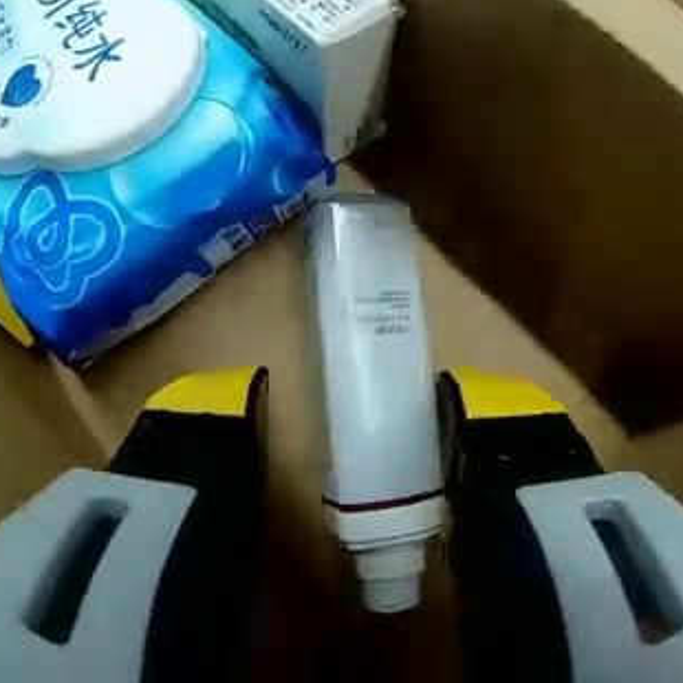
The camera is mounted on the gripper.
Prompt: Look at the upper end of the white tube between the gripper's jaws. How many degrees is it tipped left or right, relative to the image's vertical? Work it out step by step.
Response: Ends: upper x=361, y=196; lower x=394, y=611
Result: left by 5 deg

